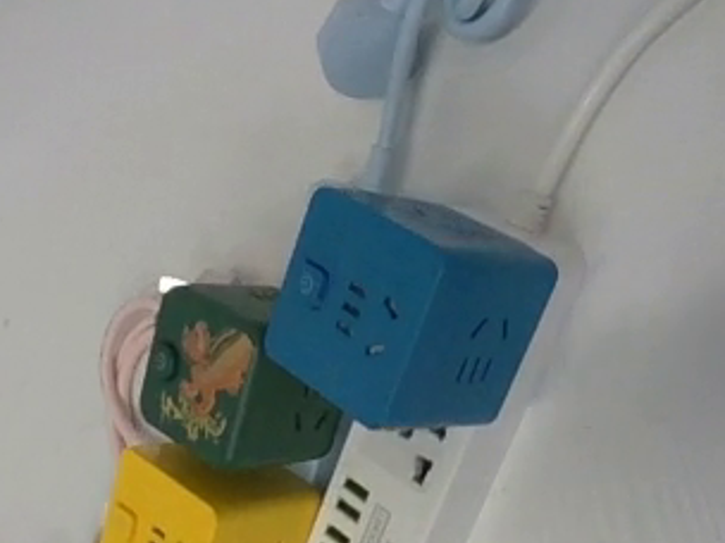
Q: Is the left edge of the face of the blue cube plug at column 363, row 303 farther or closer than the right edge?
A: Farther.
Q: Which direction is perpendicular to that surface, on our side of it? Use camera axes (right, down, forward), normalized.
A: (-0.65, -0.06, -0.75)
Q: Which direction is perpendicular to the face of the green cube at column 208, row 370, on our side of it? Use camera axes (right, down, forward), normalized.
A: (-0.64, -0.06, -0.77)
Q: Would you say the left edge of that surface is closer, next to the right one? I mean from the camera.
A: Nope.
